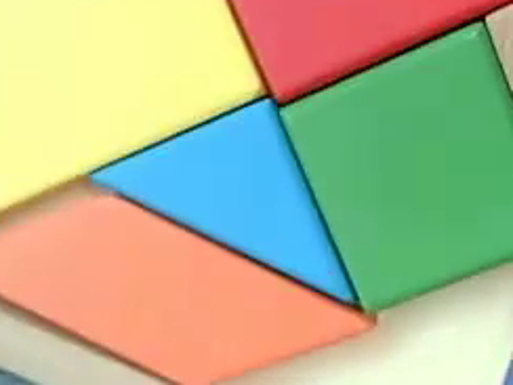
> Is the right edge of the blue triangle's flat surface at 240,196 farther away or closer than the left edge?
closer
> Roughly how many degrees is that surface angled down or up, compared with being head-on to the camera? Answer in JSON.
{"direction": "down", "degrees": 8}
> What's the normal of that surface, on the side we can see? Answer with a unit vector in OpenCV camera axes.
x=-0.38, y=0.12, z=-0.92
